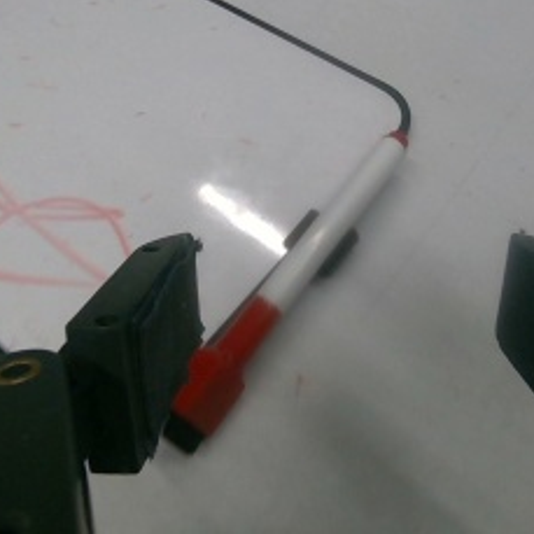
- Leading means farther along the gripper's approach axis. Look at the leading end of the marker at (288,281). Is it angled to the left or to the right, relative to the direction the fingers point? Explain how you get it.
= Ends: upper (403,132); lower (167,438)
Axis, lower to upper (right, down, forward): [0.58, -0.72, 0.37]
Fingers: [0.07, -0.33, 0.94]
Result: Right
